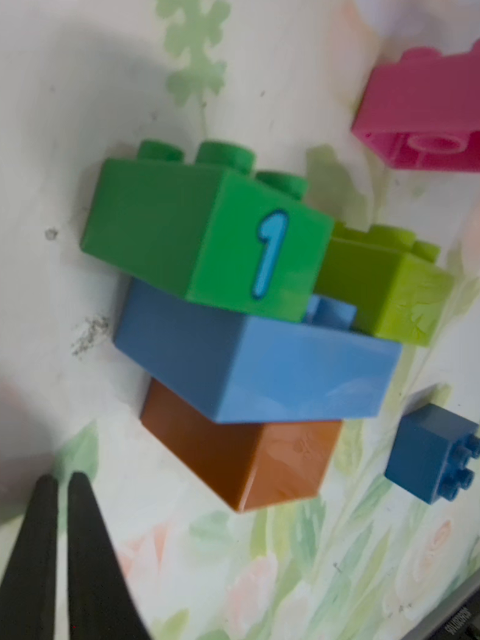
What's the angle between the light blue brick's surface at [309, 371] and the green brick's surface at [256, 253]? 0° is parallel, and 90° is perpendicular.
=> 2°
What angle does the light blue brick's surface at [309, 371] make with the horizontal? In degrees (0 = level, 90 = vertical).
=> 1°
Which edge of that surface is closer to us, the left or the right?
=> left
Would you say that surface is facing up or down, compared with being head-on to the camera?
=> down
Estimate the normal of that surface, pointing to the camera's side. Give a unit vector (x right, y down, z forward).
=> [0.75, 0.32, -0.58]
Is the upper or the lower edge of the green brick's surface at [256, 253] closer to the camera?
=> upper
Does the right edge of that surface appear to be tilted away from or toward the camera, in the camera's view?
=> away
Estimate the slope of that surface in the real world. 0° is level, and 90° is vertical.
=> 3°
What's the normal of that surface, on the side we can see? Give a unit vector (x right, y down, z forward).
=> [0.72, 0.33, -0.61]
